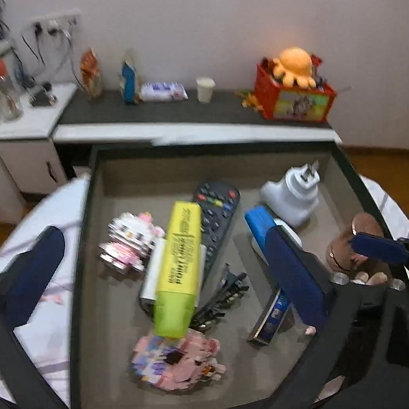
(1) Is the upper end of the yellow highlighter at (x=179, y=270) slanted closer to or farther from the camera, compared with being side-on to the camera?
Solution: farther
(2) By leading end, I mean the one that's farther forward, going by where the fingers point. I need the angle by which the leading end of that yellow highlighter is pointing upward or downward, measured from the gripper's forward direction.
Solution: 27 degrees up
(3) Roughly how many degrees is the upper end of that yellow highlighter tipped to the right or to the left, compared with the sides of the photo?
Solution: 6 degrees right
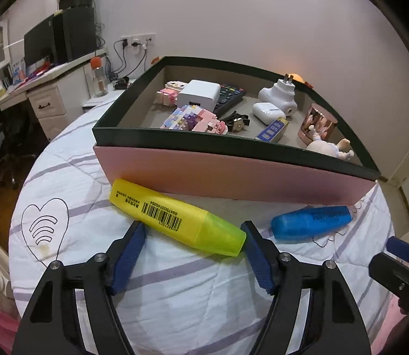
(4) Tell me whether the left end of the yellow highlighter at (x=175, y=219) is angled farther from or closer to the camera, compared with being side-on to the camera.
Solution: farther
